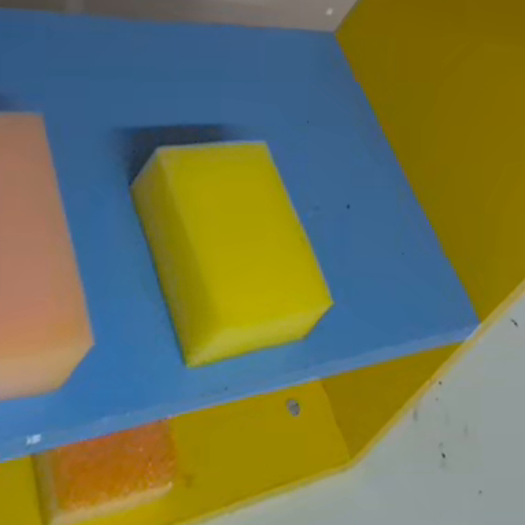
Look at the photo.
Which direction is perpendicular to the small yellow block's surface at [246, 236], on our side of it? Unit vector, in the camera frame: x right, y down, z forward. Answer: (0.52, -0.51, -0.69)
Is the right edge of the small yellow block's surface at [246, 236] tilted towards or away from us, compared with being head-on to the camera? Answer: away
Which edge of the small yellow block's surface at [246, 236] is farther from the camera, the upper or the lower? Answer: upper
